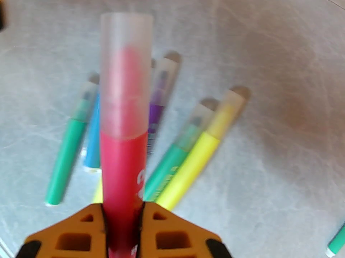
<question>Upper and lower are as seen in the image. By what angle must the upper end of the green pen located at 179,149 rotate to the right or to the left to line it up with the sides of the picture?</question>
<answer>turn it 34° left</answer>
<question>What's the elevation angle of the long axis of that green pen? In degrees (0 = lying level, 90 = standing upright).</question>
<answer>12°</answer>
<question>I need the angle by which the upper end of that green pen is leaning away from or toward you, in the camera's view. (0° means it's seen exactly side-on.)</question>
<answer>0°</answer>
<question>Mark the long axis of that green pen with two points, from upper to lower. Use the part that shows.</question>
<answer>212,97 and 143,199</answer>
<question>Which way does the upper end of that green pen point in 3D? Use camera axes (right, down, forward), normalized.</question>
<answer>[0.55, -0.83, 0.06]</answer>
